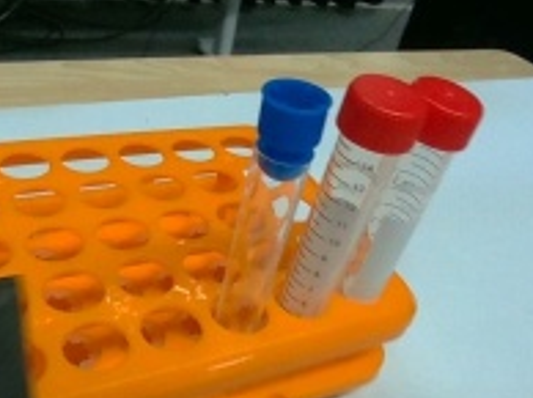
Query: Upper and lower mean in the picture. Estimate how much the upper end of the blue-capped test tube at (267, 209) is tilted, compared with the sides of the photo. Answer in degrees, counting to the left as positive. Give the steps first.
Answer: Ends: upper (300, 80); lower (236, 331)
Result: -14
